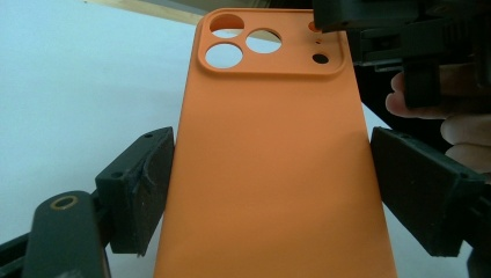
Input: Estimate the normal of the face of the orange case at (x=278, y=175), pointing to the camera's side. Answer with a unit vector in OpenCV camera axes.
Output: [0.01, -0.39, -0.92]
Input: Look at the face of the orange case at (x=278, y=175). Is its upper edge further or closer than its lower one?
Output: further
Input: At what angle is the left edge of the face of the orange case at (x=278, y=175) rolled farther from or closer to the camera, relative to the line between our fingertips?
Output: 1 deg closer
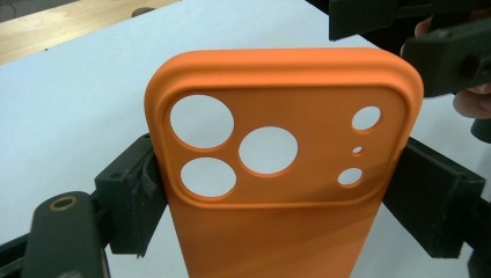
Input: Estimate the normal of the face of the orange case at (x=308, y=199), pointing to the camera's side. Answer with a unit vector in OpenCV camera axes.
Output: [0.00, 0.59, -0.81]
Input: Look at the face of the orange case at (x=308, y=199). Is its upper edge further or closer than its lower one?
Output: closer
